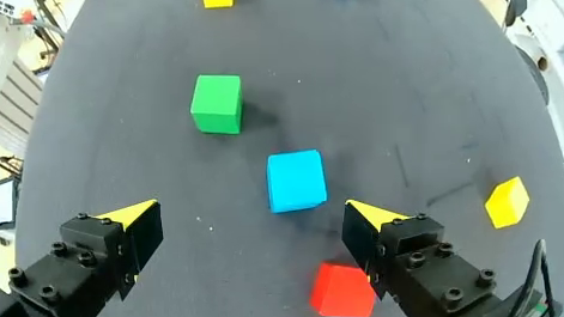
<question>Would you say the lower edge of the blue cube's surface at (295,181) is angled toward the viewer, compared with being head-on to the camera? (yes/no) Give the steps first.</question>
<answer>Normal (right, down, forward): (0.07, -0.31, -0.95)
Result: yes</answer>
